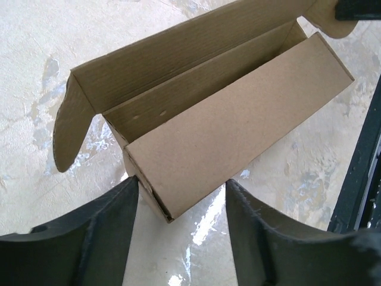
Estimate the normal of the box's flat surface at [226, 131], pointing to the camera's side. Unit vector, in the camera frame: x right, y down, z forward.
[0.22, -0.23, -0.95]
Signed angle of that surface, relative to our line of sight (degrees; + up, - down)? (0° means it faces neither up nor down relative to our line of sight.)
17
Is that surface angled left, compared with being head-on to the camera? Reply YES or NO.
NO
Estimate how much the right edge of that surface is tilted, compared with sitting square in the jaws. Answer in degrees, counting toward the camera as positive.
-13
